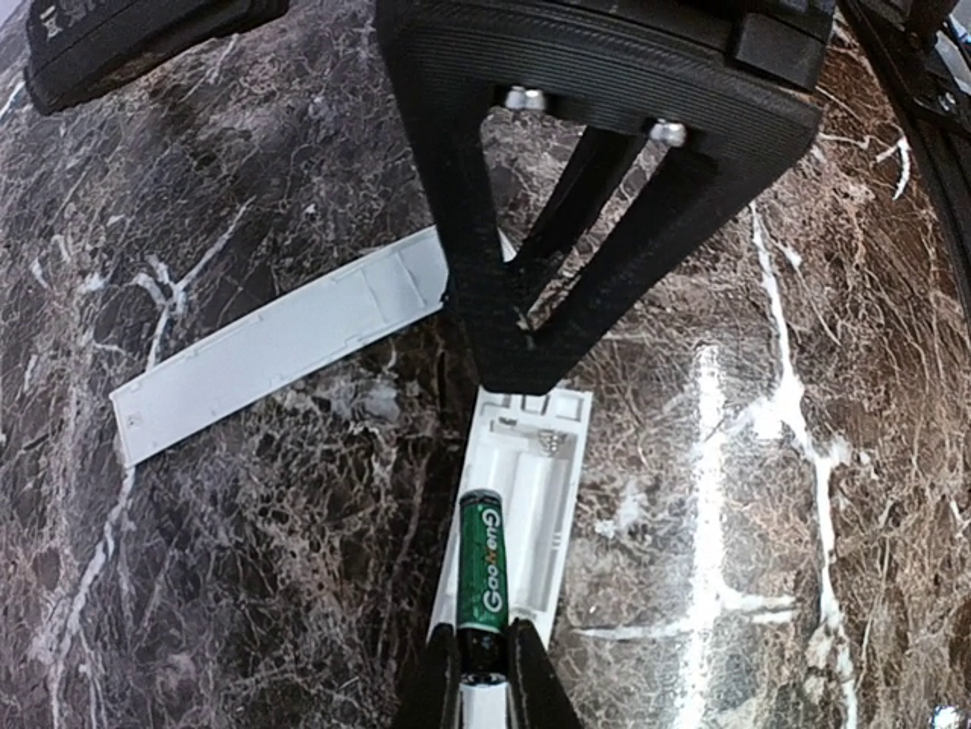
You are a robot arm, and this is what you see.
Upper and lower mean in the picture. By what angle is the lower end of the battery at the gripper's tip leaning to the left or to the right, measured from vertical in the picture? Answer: 0 deg
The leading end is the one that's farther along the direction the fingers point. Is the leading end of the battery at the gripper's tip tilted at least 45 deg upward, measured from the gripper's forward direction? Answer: no
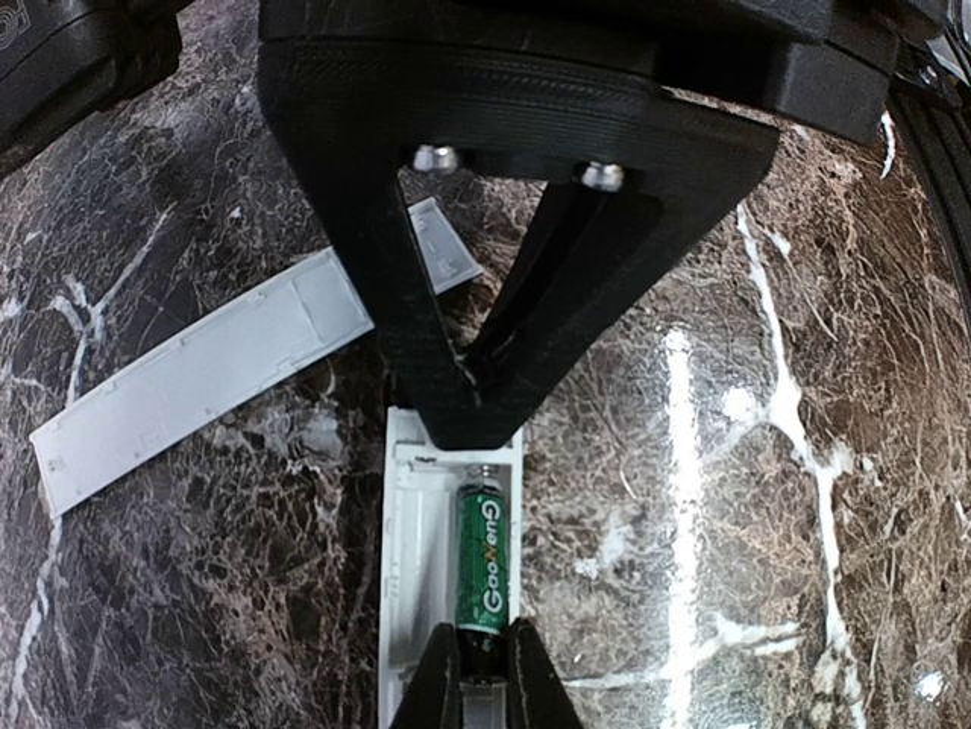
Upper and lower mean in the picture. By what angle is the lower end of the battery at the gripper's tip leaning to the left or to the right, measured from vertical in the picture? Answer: to the left by 1 deg
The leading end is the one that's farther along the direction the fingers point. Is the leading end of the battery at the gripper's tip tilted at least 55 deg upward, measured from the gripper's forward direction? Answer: no
